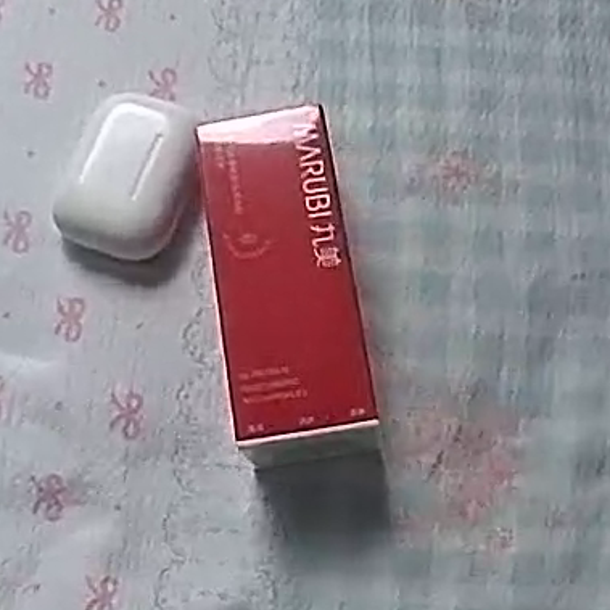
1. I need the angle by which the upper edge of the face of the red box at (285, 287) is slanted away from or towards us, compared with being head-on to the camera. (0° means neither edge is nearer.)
18 deg away
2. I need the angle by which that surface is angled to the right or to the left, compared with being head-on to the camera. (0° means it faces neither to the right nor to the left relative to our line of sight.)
5 deg left
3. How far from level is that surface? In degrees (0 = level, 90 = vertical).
3 deg
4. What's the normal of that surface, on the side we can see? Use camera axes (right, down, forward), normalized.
x=-0.07, y=-0.29, z=-0.96
